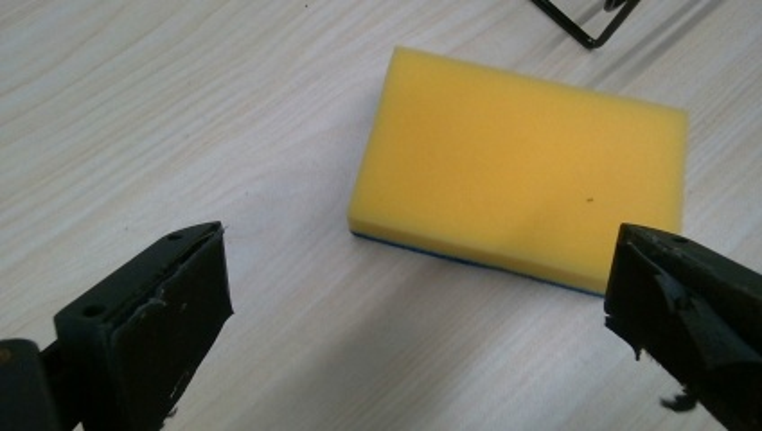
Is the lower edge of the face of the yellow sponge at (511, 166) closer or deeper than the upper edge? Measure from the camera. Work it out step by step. Normal (right, down, forward): x=0.00, y=-0.24, z=-0.97
Result: closer
